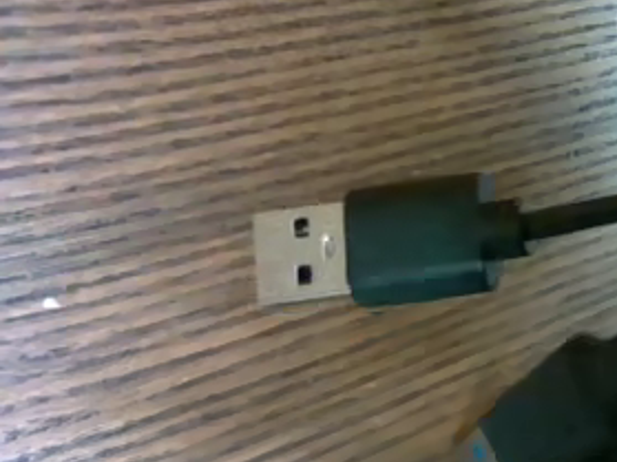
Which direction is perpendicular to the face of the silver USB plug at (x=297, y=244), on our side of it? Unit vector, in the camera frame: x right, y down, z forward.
x=0.16, y=0.14, z=-0.98

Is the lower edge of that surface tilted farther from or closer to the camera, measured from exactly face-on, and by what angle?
farther by 9 degrees

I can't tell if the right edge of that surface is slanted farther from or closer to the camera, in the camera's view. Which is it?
farther

